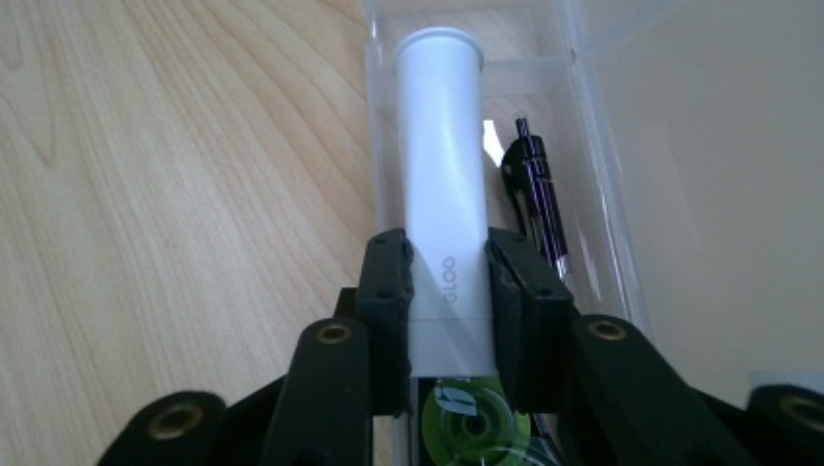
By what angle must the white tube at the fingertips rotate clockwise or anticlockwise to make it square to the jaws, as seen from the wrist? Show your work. Ends: upper (441, 27); lower (450, 376)
Axis, lower to upper (right, down, forward): [-0.01, -0.97, 0.26]
Fingers: [-0.01, -0.31, 0.95]
Result: Turn it 1° clockwise
